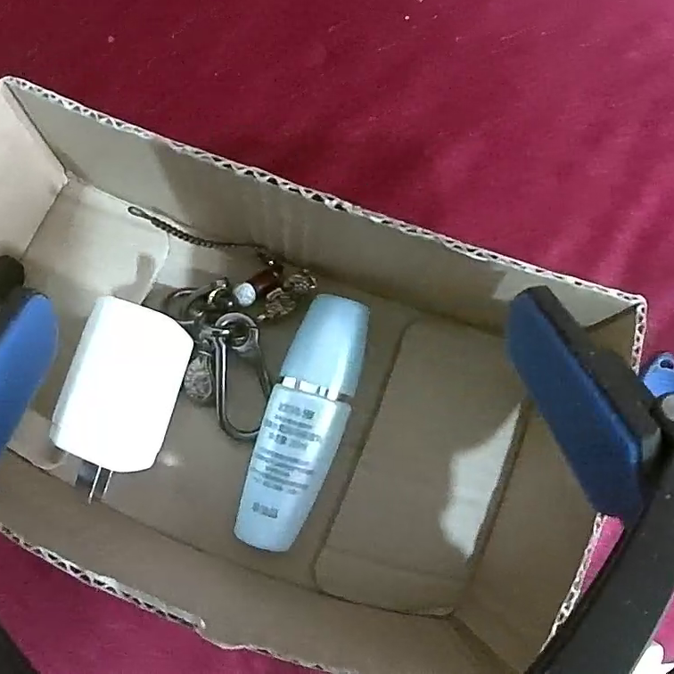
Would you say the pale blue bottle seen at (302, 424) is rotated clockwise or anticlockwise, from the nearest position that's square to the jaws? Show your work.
Ends: upper (337, 296); lower (264, 550)
Axis, lower to upper (right, down, forward): (0.24, -0.96, 0.13)
Fingers: (-0.09, -0.59, 0.80)
Result: clockwise

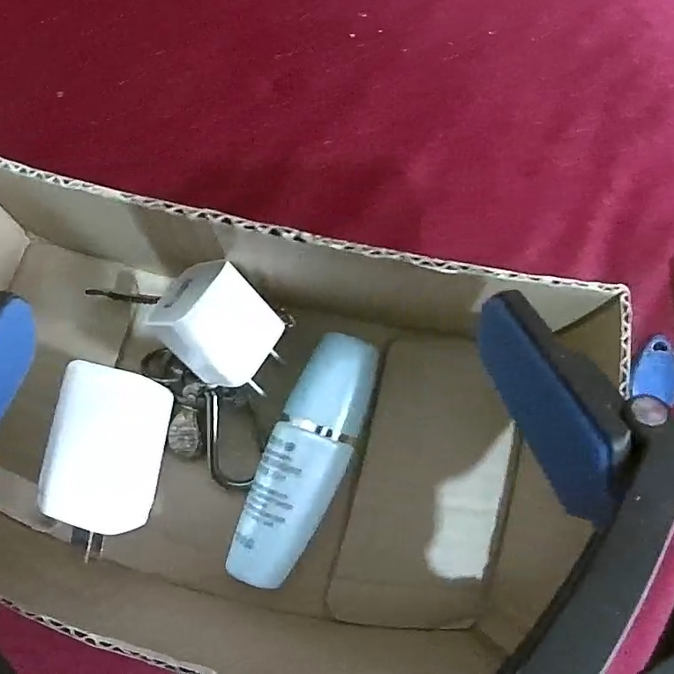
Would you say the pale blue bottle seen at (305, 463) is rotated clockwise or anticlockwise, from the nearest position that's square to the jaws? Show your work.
Ends: upper (355, 338); lower (248, 584)
Axis, lower to upper (right, down, forward): (0.34, -0.92, 0.20)
Fingers: (-0.13, -0.58, 0.80)
Result: clockwise

